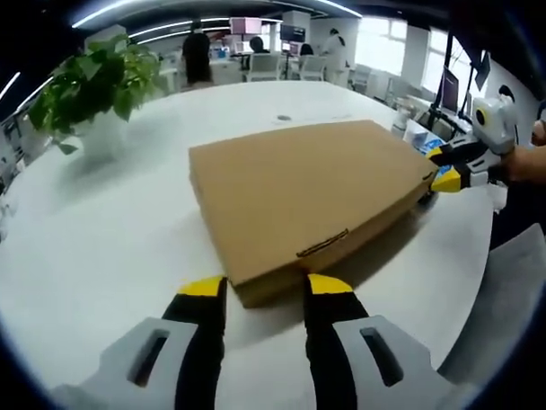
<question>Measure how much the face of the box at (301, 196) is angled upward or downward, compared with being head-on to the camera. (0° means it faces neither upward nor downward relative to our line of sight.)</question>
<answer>45 degrees up</answer>
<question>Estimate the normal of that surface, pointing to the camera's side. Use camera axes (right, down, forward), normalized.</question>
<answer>(0.06, -0.66, -0.75)</answer>
